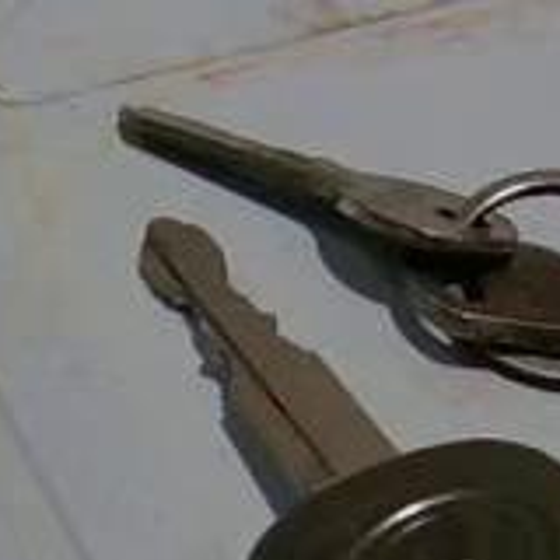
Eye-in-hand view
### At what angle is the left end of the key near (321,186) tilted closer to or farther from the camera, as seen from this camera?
16 degrees farther from the camera

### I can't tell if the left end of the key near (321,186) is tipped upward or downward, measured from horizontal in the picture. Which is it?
upward

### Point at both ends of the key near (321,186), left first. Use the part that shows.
(118,121) and (514,249)

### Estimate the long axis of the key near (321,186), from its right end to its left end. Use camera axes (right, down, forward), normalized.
(-0.92, -0.27, 0.28)

